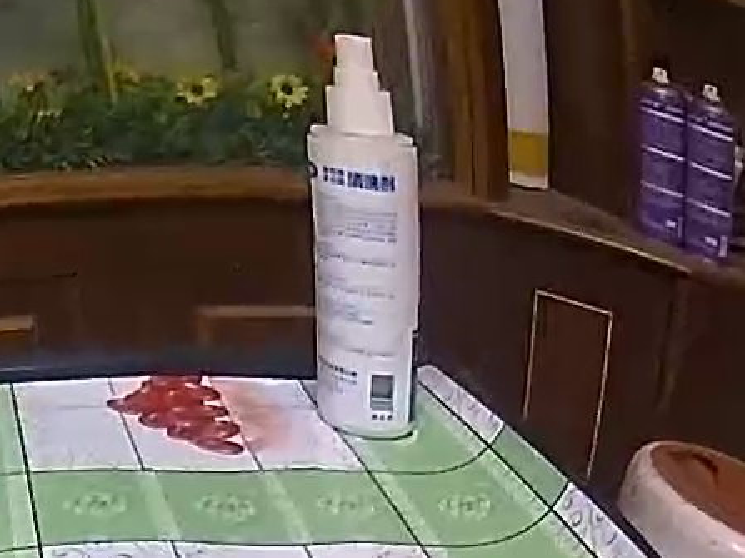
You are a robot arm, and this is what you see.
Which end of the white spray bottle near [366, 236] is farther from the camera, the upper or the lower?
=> lower
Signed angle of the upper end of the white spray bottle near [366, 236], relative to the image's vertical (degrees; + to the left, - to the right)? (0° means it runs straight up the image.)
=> 1
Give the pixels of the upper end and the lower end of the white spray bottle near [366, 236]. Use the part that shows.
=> [351, 32] and [362, 442]
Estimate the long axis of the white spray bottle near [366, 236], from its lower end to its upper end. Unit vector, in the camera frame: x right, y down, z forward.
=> [0.07, -0.98, -0.18]
